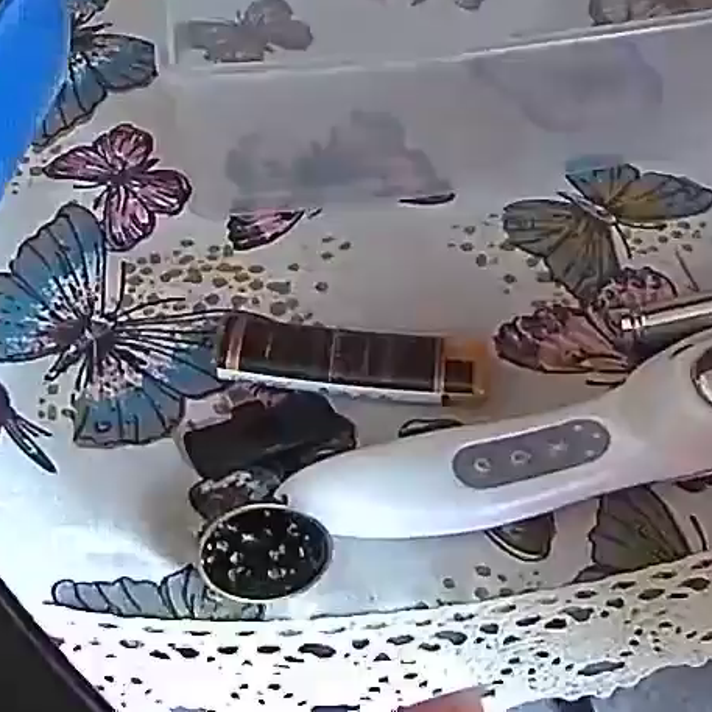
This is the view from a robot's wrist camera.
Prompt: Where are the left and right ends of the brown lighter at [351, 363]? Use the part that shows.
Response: [214, 344] and [489, 373]

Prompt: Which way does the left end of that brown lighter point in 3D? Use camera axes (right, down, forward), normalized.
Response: [-0.99, -0.10, 0.06]

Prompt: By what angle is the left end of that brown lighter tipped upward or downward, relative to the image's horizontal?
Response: 6 degrees up

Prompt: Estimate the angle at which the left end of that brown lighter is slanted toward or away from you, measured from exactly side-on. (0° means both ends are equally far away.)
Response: 4 degrees away

